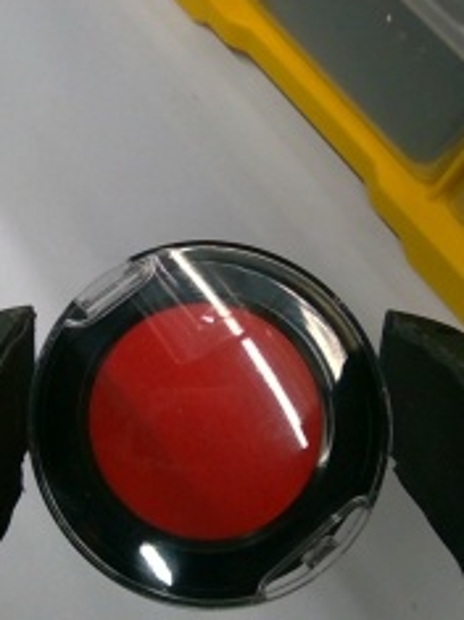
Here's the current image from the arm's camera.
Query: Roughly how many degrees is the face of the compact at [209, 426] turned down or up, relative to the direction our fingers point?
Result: Up by 28°
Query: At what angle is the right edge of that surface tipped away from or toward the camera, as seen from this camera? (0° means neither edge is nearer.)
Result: Away by 6°
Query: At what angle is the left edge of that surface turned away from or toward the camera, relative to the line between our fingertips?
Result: 0°
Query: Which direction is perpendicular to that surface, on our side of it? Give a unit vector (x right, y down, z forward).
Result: [0.14, -0.18, -0.97]
